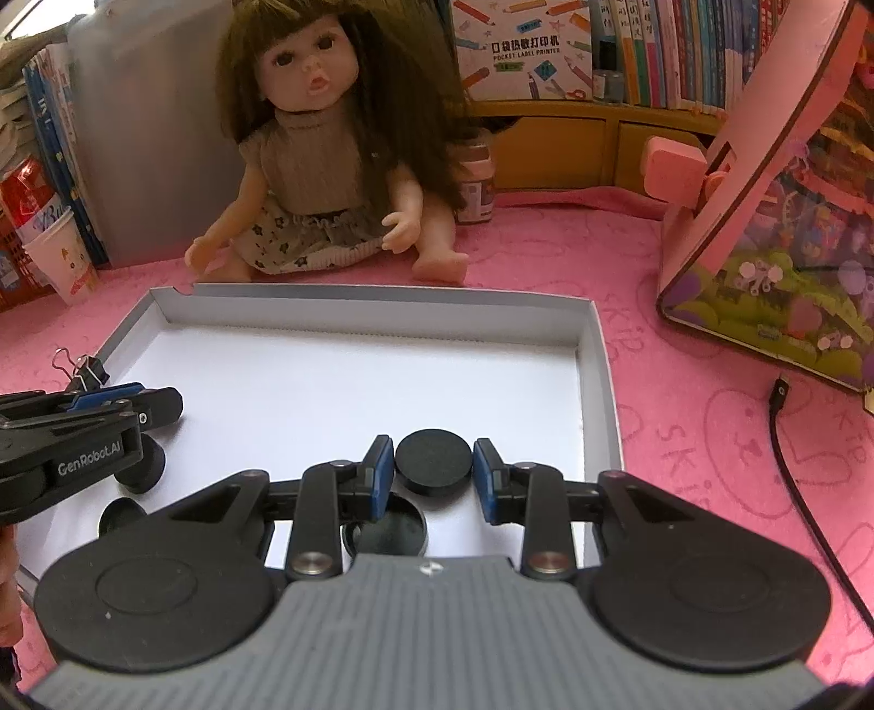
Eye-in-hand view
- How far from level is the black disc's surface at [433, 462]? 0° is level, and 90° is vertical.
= 3 deg.
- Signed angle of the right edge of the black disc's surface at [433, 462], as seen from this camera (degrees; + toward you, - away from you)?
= 5
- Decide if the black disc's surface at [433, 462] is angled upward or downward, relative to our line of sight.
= Upward.
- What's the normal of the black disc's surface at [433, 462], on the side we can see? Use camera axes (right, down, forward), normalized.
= [-0.08, -0.72, -0.69]
